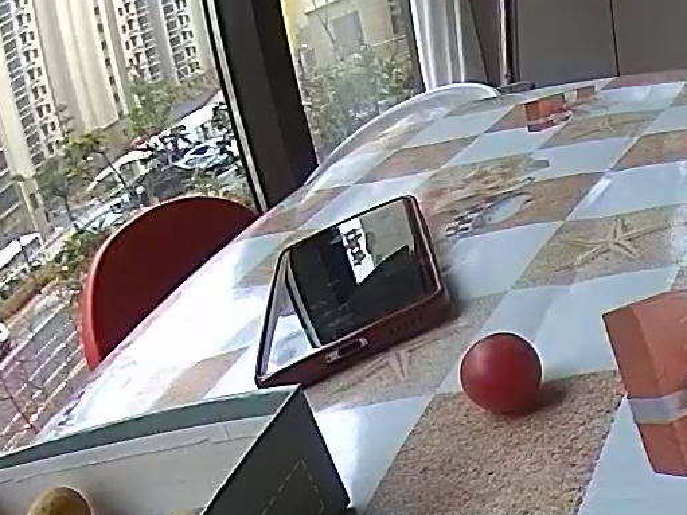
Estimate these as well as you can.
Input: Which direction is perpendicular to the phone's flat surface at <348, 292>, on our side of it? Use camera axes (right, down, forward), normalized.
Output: (-0.37, -0.88, -0.28)
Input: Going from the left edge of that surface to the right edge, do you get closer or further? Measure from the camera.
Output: Closer.
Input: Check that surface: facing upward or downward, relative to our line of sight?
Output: Up.
